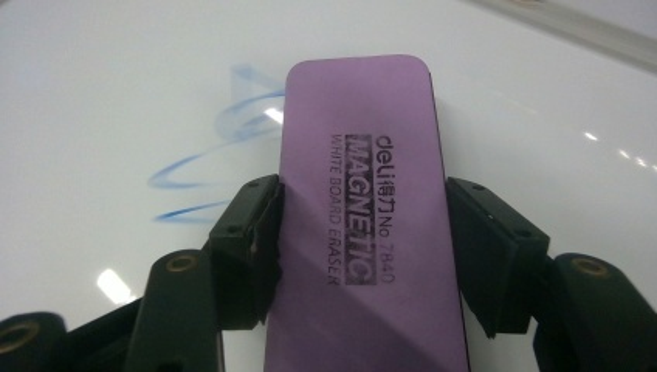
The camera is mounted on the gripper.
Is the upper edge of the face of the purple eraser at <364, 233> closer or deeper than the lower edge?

deeper

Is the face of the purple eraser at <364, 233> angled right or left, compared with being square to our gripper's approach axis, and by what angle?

left by 7 degrees

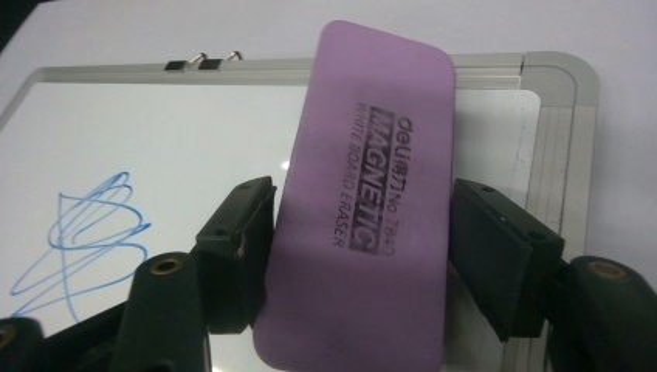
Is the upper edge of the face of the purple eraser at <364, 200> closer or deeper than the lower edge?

deeper

